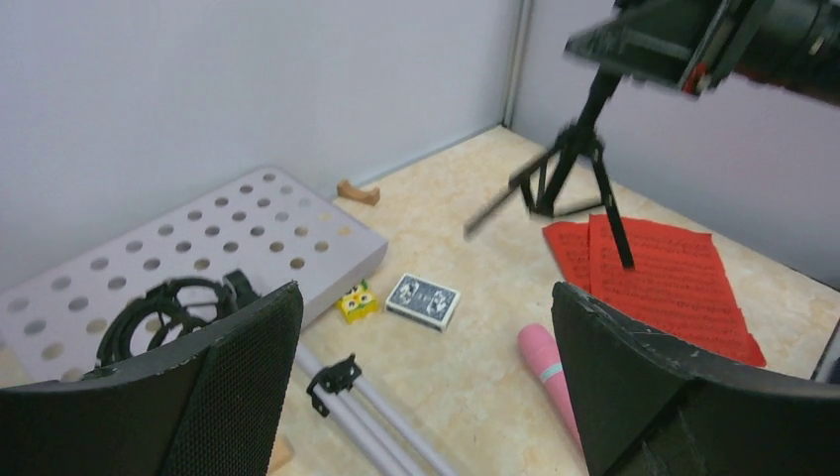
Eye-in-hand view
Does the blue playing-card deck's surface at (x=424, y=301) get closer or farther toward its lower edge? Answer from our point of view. Closer
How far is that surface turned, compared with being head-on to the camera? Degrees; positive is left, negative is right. -2
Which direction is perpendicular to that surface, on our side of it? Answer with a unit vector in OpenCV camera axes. [0.02, -0.73, -0.68]
